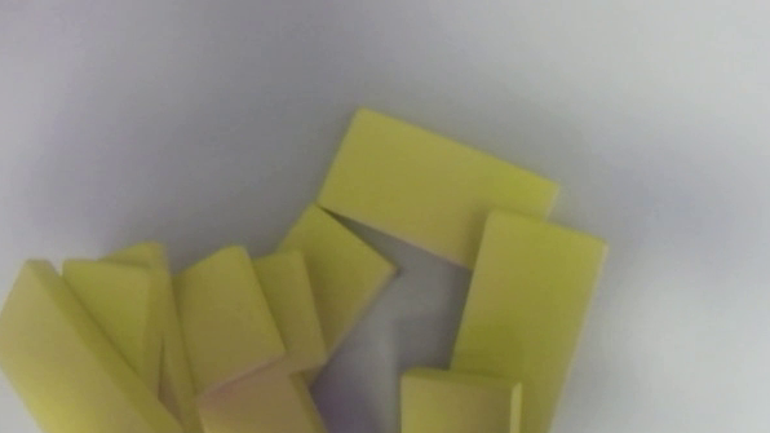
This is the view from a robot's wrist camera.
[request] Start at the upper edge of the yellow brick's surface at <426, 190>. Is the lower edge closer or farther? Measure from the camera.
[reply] Closer
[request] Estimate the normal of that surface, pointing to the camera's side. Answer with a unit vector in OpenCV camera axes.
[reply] x=-0.21, y=-0.12, z=-0.97
